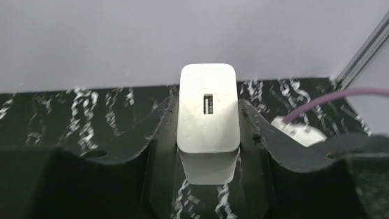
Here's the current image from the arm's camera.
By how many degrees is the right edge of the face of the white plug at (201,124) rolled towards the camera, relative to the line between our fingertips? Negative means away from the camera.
0
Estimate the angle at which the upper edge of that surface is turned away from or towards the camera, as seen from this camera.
Away by 22°
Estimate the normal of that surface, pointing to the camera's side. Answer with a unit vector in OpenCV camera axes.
(-0.04, -0.42, -0.91)
